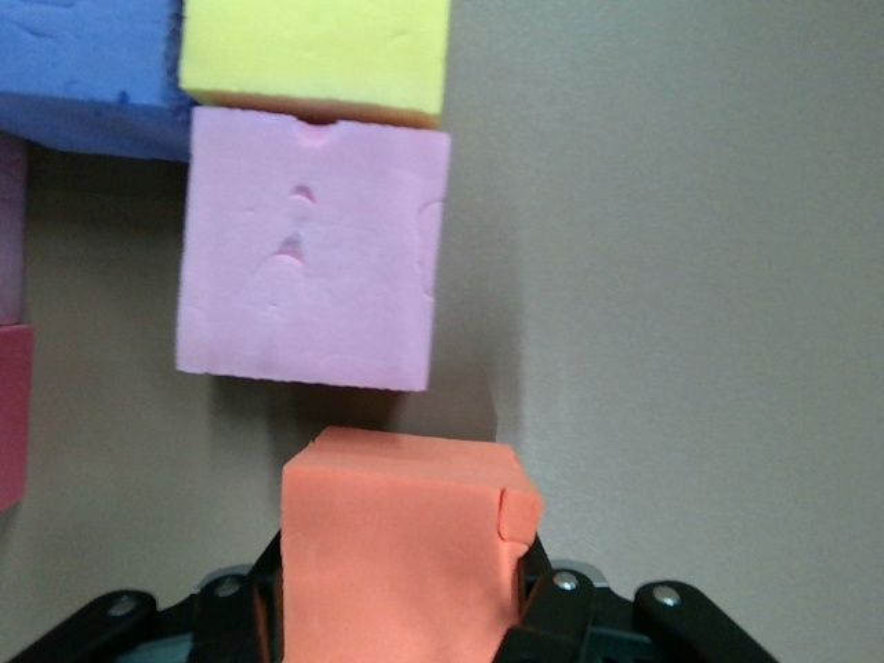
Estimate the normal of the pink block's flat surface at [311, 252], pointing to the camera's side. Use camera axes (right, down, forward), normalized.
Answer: x=0.05, y=0.07, z=-1.00
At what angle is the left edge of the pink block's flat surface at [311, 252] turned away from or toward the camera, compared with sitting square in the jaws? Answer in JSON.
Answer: {"direction": "toward", "degrees": 3}
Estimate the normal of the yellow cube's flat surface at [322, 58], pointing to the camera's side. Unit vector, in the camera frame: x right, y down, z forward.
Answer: x=0.06, y=0.09, z=-0.99
